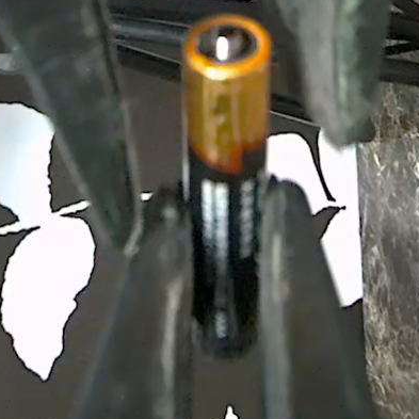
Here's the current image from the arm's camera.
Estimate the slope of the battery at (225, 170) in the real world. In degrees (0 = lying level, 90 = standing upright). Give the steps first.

Ends: upper (229, 15); lower (220, 355)
Axis, lower to upper (right, down, forward): x=0.01, y=-0.70, z=-0.71
Up: x=-0.93, y=0.01, z=-0.36
Result: 13°

